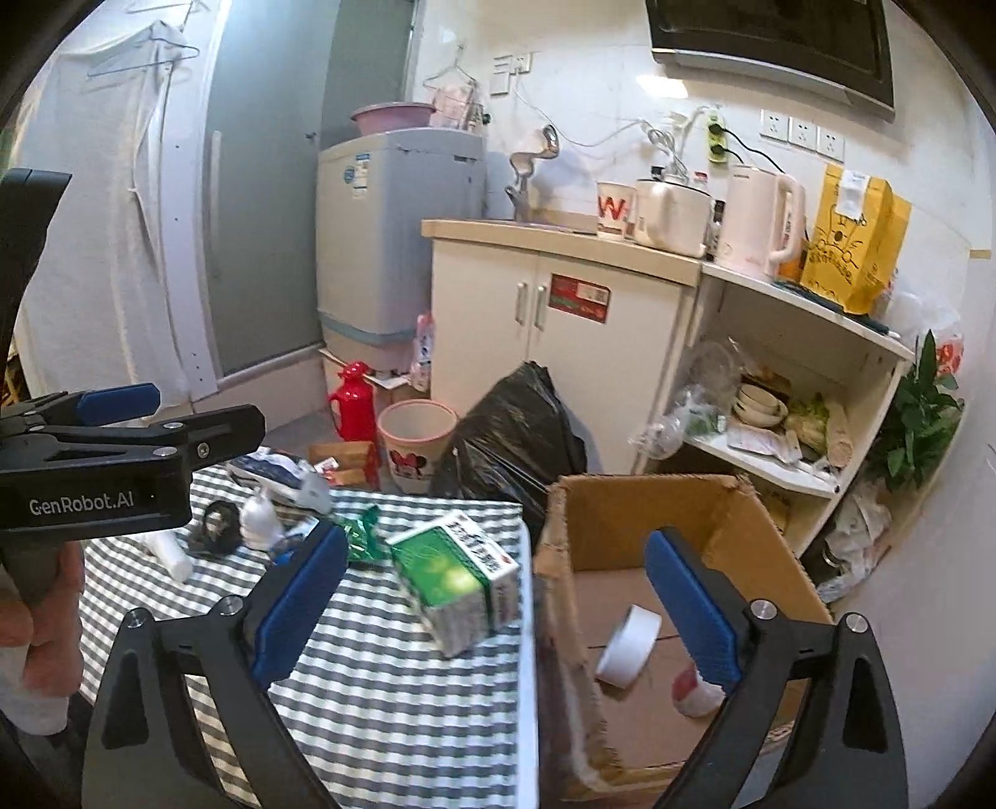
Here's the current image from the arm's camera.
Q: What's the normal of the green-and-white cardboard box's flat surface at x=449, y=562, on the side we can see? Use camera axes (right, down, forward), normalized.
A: x=-0.03, y=-0.91, z=-0.41
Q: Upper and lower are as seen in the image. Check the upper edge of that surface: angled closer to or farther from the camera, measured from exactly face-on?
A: Farther.
